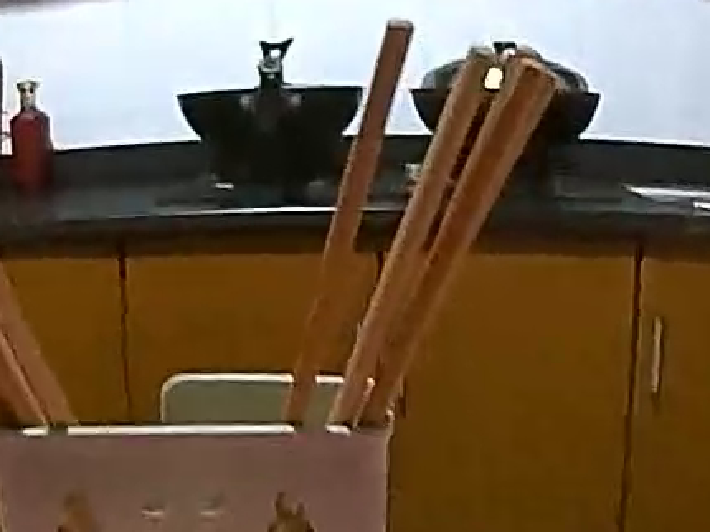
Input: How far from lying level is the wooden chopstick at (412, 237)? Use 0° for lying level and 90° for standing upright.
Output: 64°
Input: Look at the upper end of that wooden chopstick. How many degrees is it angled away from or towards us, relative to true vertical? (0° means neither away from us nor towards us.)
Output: Towards by 17°
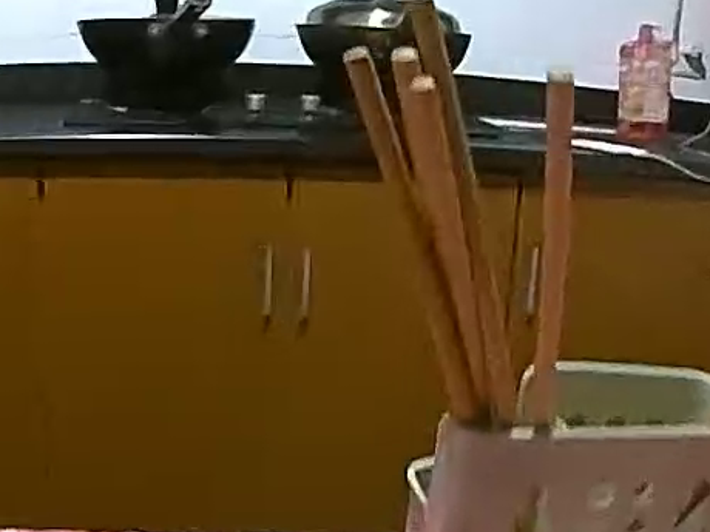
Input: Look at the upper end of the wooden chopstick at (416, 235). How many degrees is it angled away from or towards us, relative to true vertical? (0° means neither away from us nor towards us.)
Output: Towards by 15°
